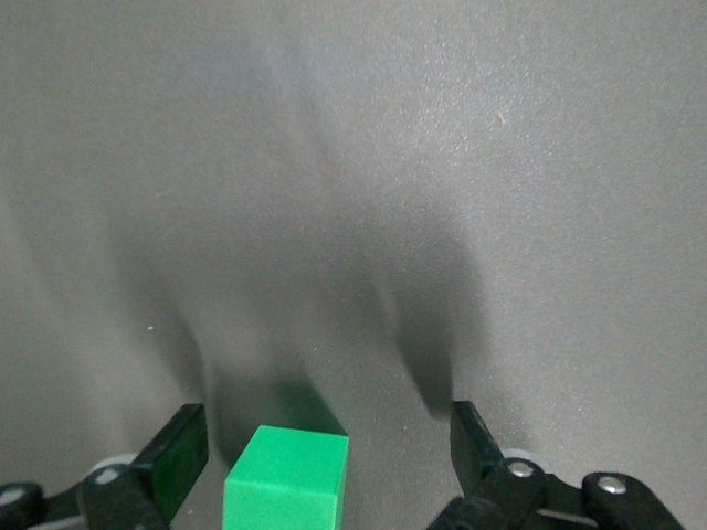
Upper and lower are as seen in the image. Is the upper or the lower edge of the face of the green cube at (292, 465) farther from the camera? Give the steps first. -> Normal (right, down, forward): (0.10, -0.98, -0.18)
Result: upper
